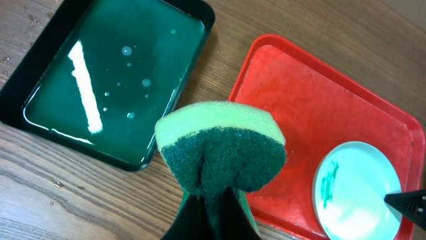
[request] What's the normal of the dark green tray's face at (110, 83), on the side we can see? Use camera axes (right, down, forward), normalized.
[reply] (0.24, -0.17, -0.96)
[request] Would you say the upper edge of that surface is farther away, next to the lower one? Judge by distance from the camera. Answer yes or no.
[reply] Yes.
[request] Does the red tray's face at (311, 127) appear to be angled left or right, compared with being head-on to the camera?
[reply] Right.
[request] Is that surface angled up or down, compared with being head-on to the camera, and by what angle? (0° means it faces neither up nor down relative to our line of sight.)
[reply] Up by 9 degrees.
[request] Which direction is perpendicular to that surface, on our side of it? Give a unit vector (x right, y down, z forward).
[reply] (0.24, -0.16, -0.96)
